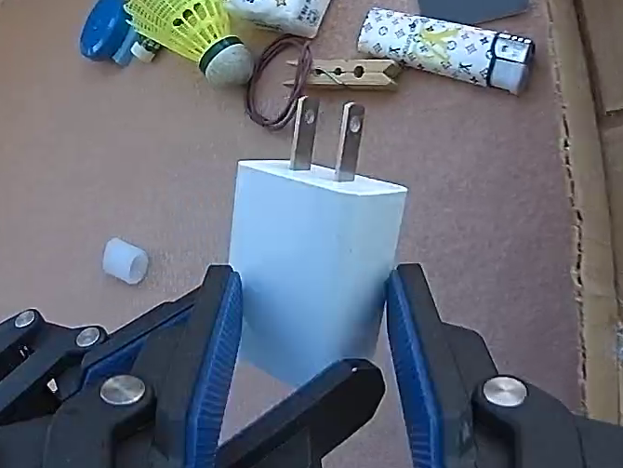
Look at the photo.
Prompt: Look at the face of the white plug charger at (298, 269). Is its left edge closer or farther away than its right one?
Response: Farther away.

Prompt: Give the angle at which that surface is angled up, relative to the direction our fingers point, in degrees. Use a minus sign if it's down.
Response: 17

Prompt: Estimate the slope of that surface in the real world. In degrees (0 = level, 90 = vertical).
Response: 15°.

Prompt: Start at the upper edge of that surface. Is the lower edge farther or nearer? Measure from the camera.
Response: Farther.

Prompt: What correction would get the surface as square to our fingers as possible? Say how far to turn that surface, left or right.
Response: Turn it 38° right.

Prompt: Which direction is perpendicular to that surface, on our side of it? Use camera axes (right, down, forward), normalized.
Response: [-0.60, 0.10, -0.79]

